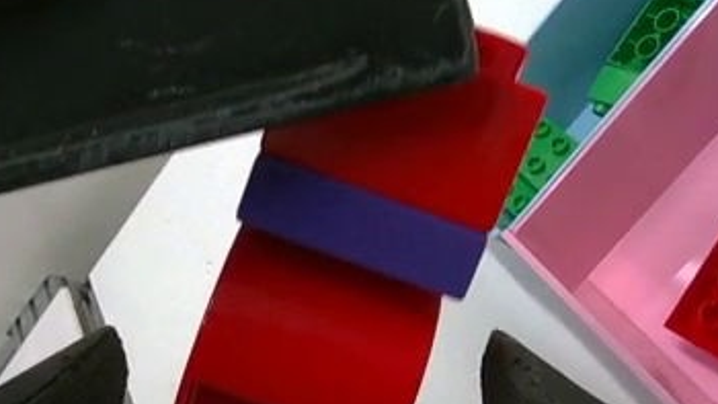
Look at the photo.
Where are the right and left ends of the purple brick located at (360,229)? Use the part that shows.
(475,273) and (246,185)
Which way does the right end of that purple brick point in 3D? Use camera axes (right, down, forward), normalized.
x=0.93, y=0.36, z=0.07
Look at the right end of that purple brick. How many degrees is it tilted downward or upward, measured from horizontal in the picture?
21 degrees down.
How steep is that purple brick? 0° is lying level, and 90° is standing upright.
53 degrees.
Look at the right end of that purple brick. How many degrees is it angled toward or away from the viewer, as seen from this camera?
5 degrees away.
